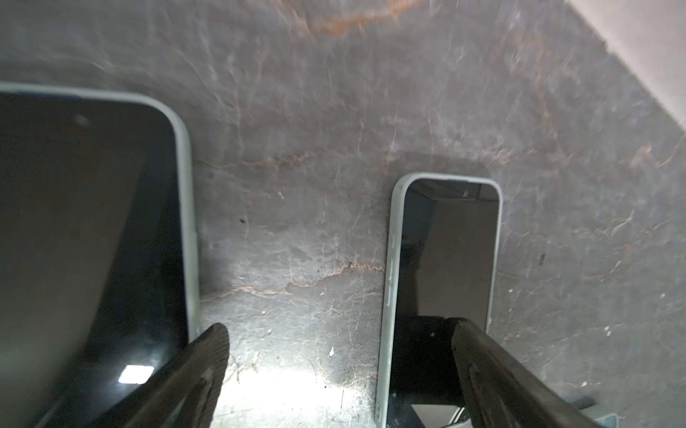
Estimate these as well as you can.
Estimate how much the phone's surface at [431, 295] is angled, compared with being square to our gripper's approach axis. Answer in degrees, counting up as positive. 19
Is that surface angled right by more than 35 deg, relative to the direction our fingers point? No
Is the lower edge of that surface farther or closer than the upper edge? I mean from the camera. Farther
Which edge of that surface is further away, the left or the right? The right edge
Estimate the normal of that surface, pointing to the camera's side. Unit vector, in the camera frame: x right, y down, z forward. x=0.34, y=0.17, z=-0.93
